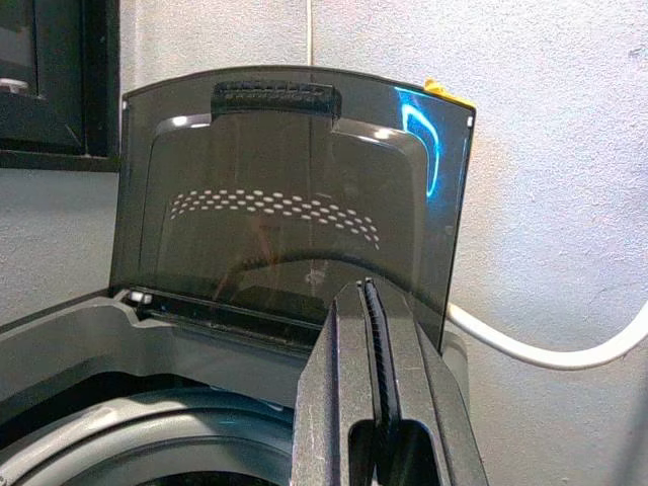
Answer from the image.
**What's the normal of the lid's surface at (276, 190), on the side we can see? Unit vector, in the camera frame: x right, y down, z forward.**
[-0.32, 0.21, -0.93]

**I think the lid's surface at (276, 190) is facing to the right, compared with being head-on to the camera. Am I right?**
nope

